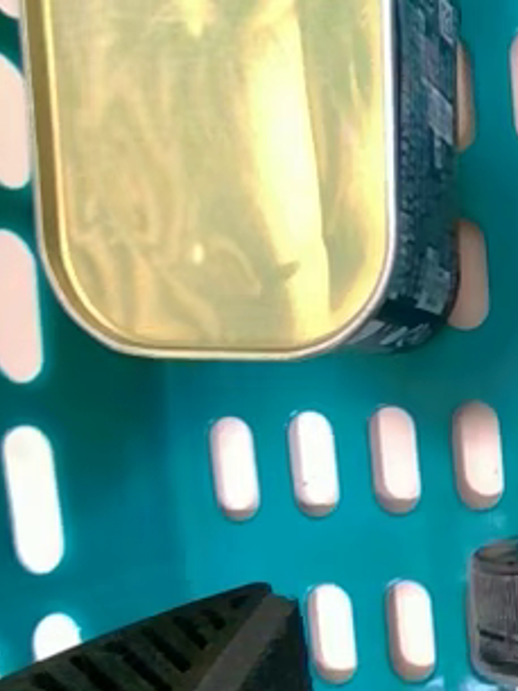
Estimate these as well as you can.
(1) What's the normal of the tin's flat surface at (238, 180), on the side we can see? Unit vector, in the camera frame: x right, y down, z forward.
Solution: x=-0.42, y=-0.10, z=-0.90
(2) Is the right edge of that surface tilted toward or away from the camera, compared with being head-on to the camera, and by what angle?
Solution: Toward the camera by 26 degrees.
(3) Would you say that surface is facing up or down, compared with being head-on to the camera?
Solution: Up.
